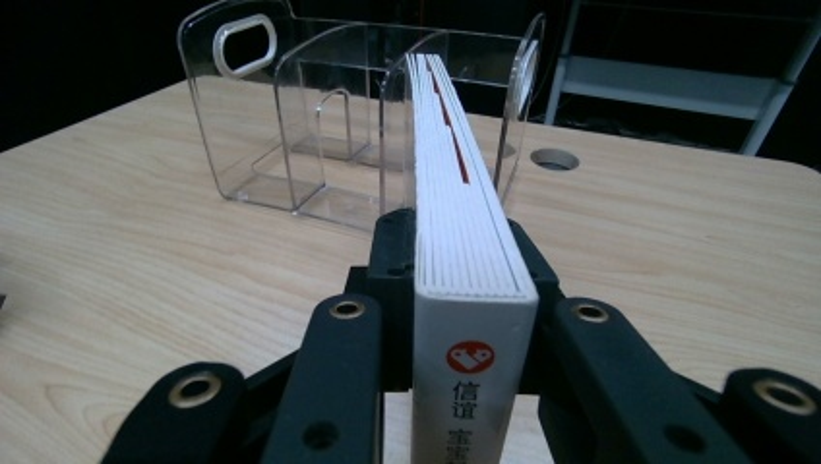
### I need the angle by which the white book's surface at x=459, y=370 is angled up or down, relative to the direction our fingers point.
10° down.

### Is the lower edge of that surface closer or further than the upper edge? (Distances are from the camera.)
Further.

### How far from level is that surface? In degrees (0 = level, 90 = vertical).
80°.

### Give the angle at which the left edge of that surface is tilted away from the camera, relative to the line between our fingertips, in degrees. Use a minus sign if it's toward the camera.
2

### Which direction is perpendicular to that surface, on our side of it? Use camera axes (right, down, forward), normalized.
[-0.02, 0.47, -0.88]

